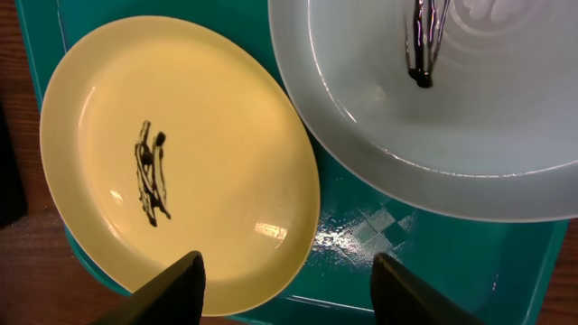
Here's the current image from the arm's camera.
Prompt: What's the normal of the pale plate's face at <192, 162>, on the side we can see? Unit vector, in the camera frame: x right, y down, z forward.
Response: x=-0.24, y=0.30, z=-0.93

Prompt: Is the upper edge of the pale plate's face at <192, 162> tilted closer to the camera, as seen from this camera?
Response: Yes

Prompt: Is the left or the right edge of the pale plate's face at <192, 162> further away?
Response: Left

